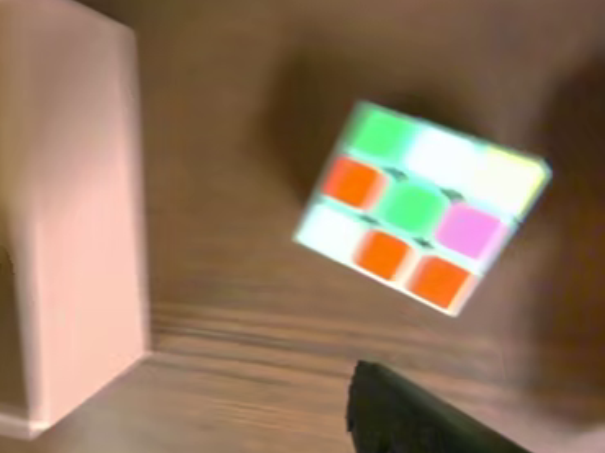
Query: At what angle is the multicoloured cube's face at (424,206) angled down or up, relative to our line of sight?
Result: 3° down
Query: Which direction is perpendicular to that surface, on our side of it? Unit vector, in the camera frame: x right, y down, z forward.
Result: [-0.15, 0.09, -0.98]
